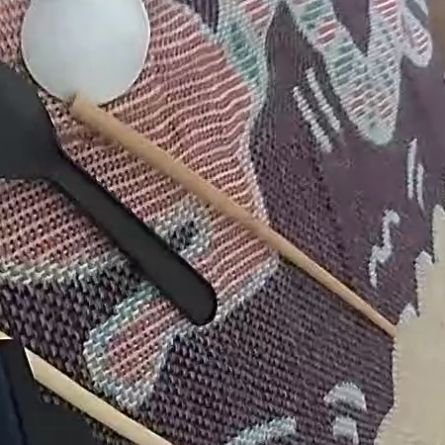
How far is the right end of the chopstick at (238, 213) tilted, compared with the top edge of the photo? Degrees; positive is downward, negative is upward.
35
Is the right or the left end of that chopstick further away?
Right
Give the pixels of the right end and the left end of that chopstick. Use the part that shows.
(395, 334) and (70, 102)
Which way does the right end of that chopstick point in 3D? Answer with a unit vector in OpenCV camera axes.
(0.64, 0.42, 0.64)
